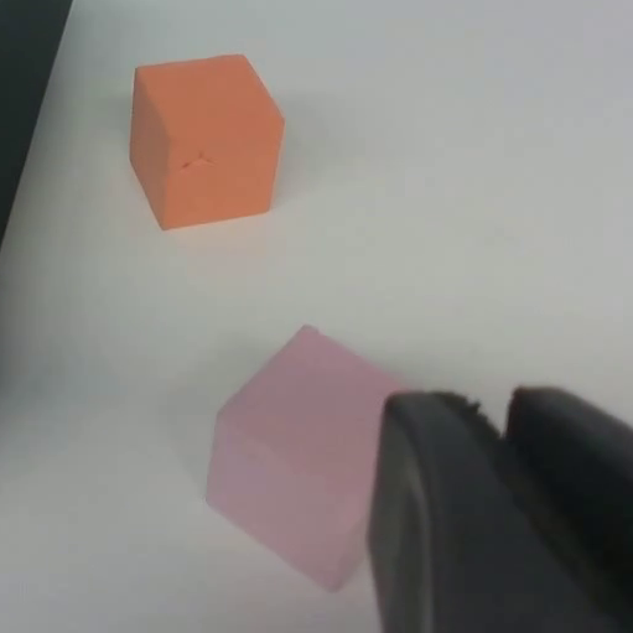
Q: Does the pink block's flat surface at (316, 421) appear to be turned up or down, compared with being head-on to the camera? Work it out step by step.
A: Normal (right, down, forward): [0.15, -0.68, -0.72]
Result: Up.
